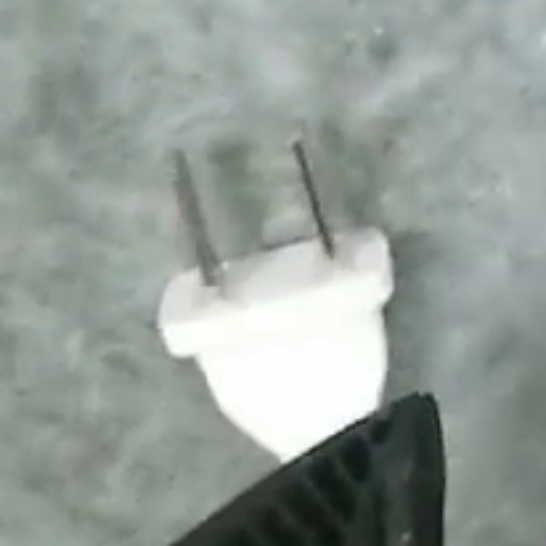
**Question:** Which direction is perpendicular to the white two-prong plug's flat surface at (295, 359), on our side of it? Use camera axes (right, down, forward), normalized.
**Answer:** (0.00, 0.47, -0.88)

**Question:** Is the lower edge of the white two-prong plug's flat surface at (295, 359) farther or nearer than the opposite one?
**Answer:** farther

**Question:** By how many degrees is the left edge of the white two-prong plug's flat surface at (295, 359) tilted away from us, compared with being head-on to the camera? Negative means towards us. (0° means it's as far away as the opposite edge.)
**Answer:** -2

